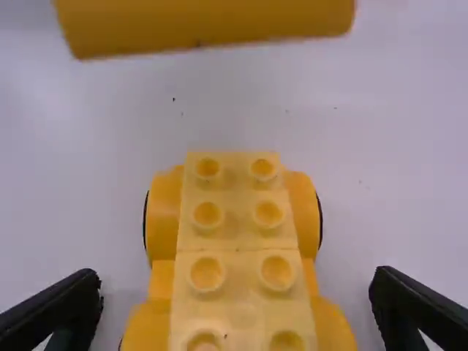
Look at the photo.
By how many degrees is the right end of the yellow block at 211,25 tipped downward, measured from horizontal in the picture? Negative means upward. -4
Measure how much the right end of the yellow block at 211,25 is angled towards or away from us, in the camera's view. 0 deg.
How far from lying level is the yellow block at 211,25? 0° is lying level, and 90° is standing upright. 4 deg.
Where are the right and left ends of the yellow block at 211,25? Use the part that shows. 353,17 and 64,35
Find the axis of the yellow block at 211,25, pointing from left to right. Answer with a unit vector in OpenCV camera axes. (1.00, -0.09, 0.04)
